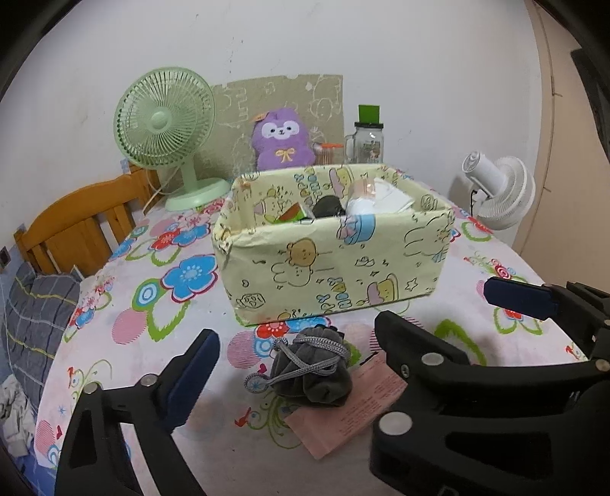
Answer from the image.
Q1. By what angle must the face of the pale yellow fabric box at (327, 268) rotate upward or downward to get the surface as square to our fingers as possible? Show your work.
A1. Normal (right, down, forward): (0.16, 0.56, -0.81)
Fingers: (0.00, -0.19, 0.98)
Result: Turn it upward by 24 degrees.

